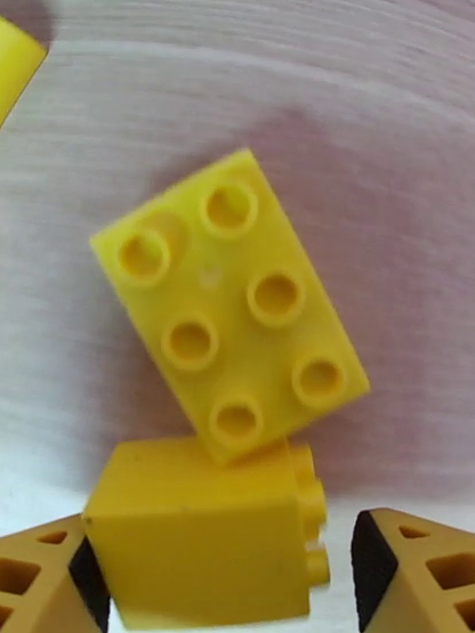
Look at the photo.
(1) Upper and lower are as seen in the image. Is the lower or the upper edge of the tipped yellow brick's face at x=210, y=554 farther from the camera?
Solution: lower
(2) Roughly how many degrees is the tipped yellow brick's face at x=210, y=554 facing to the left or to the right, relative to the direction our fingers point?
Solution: 2° left
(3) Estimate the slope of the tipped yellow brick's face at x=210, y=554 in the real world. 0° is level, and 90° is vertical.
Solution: 4°
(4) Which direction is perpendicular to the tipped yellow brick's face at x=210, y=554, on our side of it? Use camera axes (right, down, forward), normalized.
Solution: (-0.02, 0.11, -0.99)
